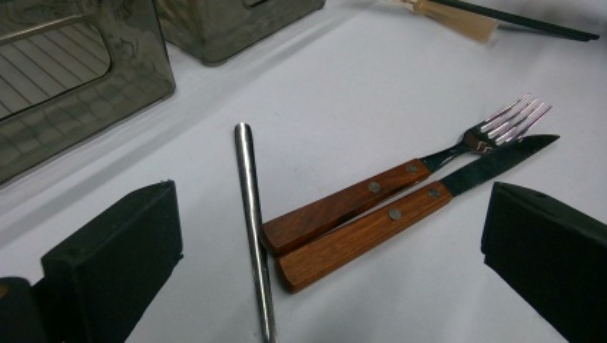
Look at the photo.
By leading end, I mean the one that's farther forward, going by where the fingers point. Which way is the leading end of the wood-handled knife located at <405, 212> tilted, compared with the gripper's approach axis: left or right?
right

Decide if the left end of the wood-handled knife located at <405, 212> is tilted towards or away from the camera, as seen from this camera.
towards

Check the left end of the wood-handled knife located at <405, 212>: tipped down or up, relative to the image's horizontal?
down

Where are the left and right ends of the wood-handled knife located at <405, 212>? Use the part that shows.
<281, 279> and <553, 131>

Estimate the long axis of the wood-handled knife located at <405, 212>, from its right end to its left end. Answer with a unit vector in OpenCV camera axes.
[-0.85, 0.34, -0.41]

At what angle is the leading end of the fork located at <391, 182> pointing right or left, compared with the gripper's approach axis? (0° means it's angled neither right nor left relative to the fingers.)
58 degrees right

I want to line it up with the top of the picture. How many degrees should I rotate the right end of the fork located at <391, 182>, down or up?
turn it 26 degrees down

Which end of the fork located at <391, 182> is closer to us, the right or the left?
left

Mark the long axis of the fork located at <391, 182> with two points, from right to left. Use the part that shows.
<549, 104> and <264, 244>

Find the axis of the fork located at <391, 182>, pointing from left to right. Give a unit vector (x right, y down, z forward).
[0.84, -0.34, 0.43]

